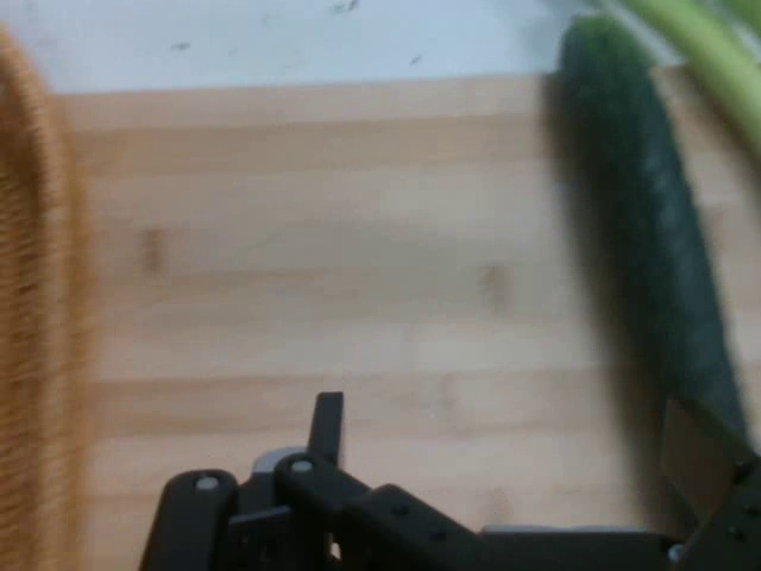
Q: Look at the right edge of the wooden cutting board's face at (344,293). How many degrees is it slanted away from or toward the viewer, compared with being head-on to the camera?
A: toward by 6°
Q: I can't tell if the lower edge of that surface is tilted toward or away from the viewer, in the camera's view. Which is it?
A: toward
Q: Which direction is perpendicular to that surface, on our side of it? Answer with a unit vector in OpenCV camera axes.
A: (-0.04, -0.22, -0.97)
